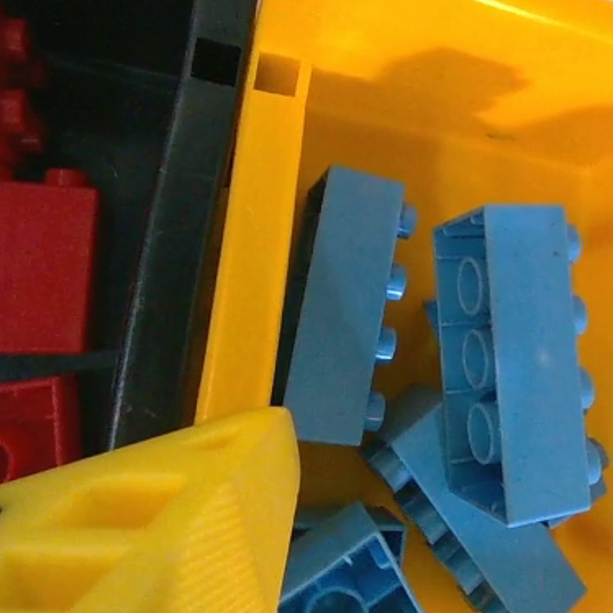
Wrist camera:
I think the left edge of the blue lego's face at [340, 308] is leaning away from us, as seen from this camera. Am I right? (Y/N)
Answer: N
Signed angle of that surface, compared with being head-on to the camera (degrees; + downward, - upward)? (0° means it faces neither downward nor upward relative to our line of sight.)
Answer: -2
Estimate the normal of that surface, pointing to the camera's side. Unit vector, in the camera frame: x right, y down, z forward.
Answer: [0.19, -0.04, -0.98]
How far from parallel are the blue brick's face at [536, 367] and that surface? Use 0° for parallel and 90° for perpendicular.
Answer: 5°
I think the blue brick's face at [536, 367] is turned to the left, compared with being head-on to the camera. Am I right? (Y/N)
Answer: N
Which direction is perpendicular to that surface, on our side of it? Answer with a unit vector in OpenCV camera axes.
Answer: [0.11, -0.03, -0.99]
